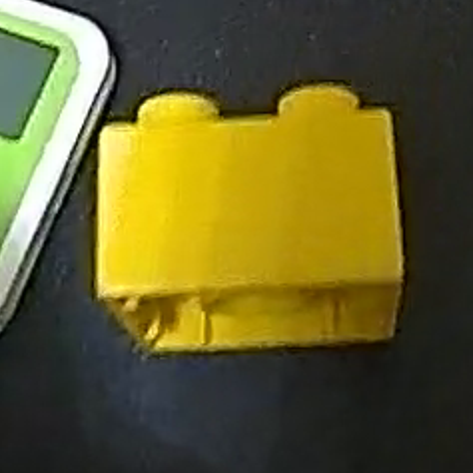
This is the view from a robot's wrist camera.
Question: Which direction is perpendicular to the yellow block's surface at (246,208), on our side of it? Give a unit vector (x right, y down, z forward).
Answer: (-0.09, -0.25, -0.96)

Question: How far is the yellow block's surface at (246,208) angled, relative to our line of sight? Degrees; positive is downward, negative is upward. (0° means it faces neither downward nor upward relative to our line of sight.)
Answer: -16

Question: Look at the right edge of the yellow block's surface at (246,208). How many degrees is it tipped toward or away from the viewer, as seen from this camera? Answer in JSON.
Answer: {"direction": "toward", "degrees": 5}

